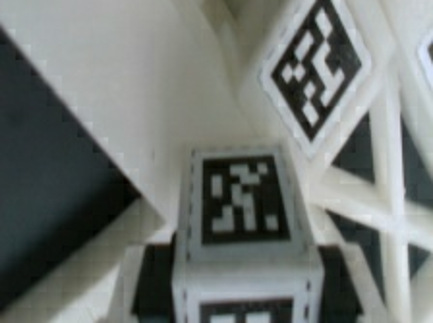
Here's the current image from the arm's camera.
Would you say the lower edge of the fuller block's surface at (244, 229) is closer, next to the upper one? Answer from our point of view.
yep

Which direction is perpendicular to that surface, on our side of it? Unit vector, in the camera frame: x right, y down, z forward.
x=0.00, y=-0.82, z=-0.57

